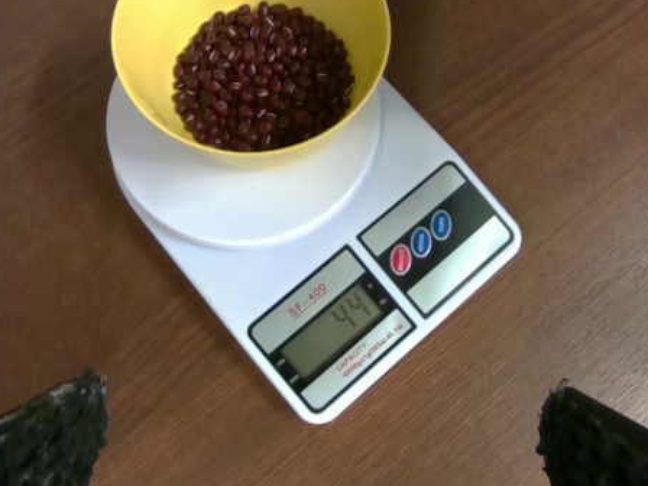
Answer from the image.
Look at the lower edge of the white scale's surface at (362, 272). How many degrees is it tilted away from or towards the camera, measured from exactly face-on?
towards the camera by 5 degrees
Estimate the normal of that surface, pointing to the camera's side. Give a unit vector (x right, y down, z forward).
[0.06, -0.14, -0.99]
